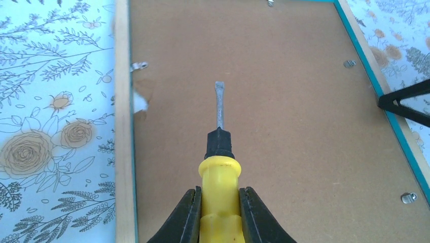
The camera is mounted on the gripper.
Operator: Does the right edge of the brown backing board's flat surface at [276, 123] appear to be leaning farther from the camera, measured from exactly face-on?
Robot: yes
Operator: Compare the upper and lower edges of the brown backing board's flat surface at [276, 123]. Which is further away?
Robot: the upper edge
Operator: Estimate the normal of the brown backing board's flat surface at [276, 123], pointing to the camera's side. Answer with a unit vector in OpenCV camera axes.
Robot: x=0.22, y=-0.37, z=-0.90
